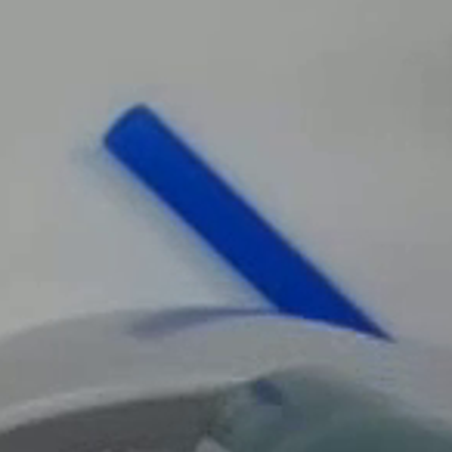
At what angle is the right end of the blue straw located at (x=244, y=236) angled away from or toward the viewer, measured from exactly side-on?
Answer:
21 deg away from the viewer
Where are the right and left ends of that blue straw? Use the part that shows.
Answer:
(x=372, y=349) and (x=114, y=122)
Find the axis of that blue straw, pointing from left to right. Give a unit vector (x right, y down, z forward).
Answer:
(0.71, 0.61, 0.35)
